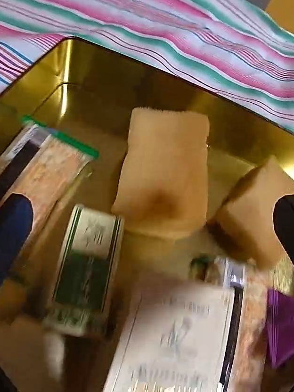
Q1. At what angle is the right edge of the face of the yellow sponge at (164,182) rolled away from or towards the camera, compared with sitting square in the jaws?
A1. Away from the camera by 11 degrees

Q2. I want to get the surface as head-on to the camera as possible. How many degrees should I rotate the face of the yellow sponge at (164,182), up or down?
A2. Turn it down by 10 degrees

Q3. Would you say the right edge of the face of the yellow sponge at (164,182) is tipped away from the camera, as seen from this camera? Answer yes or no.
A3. Yes

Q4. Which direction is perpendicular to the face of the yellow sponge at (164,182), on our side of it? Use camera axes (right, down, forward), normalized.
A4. (0.19, -0.12, -0.98)

